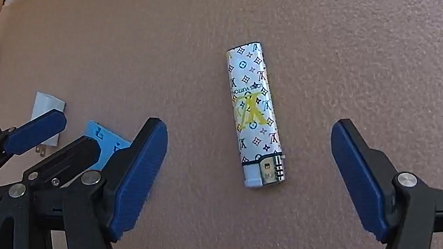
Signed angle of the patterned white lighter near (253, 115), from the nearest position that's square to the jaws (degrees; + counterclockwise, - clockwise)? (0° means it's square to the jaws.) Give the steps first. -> Ends: upper (242, 44); lower (265, 186)
Axis, lower to upper (right, down, forward): [-0.13, -0.98, 0.15]
Fingers: [0.09, -0.50, 0.86]
Result: 11
